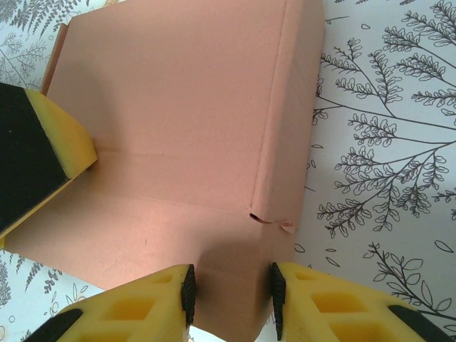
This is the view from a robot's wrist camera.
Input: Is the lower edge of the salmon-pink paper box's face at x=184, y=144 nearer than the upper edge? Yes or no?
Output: yes
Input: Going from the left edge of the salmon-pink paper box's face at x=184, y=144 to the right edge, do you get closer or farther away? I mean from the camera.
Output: closer
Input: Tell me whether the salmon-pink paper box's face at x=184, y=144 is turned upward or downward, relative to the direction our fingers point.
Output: up
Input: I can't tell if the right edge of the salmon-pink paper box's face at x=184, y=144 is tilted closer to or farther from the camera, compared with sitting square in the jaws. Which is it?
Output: closer
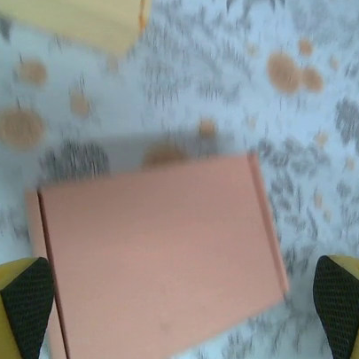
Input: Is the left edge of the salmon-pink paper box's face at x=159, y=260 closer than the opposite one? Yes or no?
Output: yes
